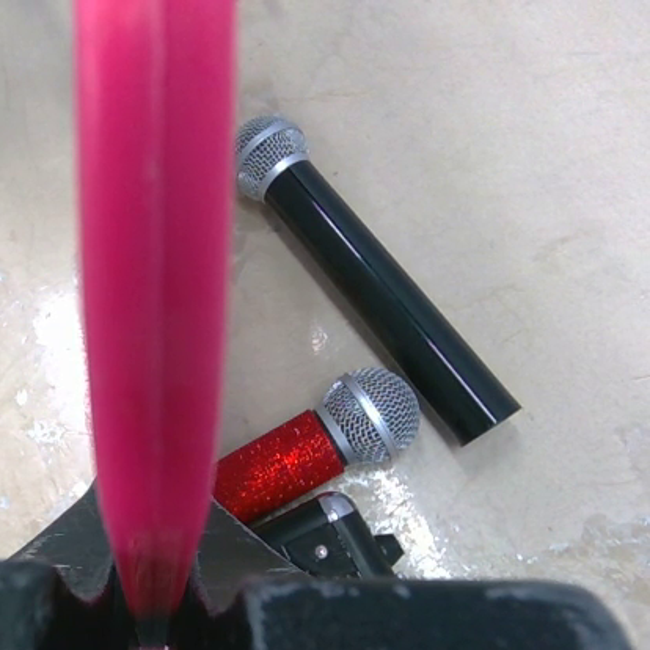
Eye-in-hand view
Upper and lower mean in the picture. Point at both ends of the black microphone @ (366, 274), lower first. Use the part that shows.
(494, 425) and (241, 129)
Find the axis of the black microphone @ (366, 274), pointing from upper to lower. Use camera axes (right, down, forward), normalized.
[0.60, 0.76, -0.25]
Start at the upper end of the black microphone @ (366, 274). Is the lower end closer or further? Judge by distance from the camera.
Closer.
